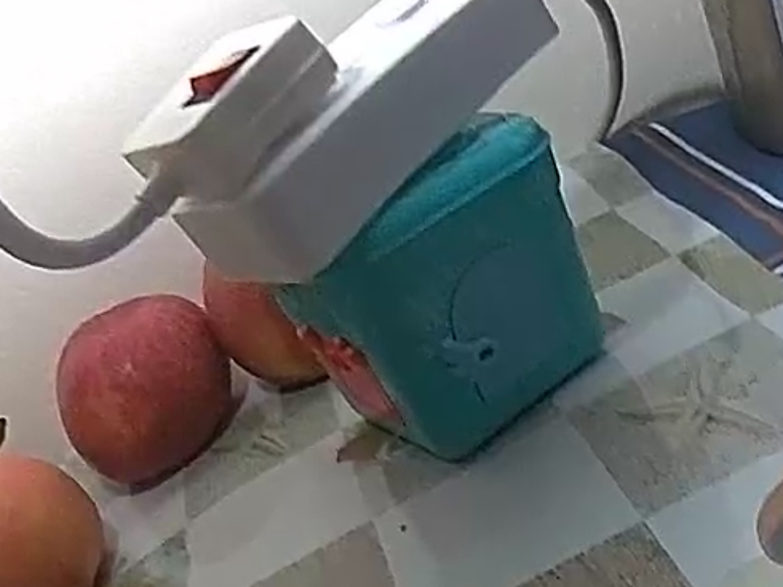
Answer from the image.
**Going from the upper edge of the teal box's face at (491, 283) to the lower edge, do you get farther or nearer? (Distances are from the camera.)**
Farther.

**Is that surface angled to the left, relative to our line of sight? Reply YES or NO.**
NO

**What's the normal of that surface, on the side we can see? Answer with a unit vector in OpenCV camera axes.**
[0.51, 0.21, -0.83]

